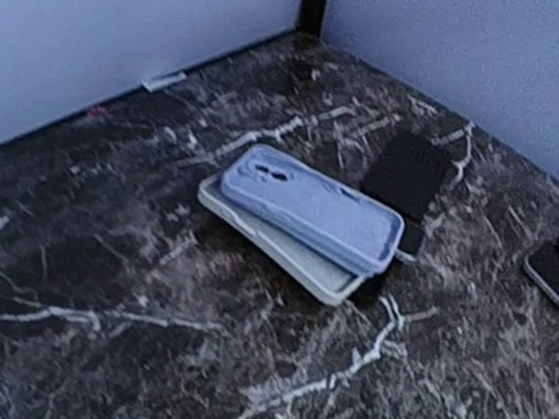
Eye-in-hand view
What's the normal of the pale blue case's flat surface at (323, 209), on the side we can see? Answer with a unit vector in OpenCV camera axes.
(0.26, -0.75, -0.60)
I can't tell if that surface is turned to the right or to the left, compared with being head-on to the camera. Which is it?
Right.
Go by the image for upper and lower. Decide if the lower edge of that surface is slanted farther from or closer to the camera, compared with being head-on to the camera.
Closer.
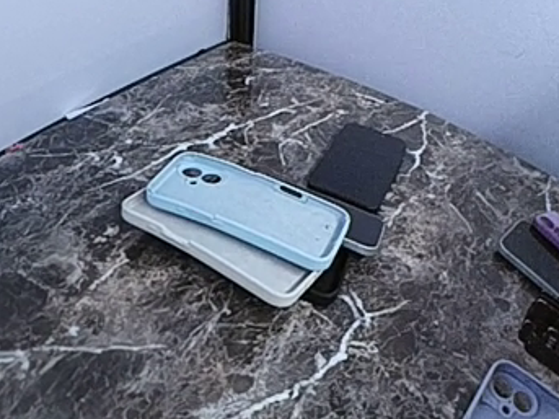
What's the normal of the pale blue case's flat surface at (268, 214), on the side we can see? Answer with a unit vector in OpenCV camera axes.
(0.16, -0.81, -0.56)
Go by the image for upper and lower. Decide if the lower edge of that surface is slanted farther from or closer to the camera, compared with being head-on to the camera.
Closer.
